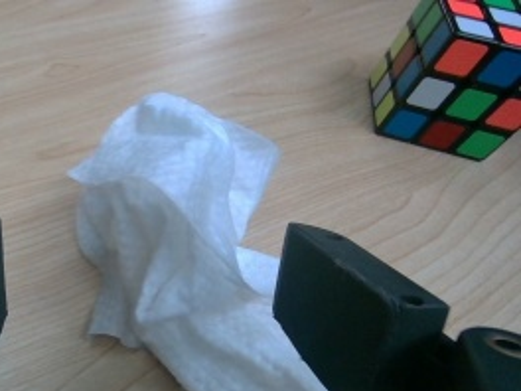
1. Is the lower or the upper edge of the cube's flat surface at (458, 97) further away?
Lower.
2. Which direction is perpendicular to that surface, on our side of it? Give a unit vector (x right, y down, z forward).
[-0.12, 0.70, -0.71]
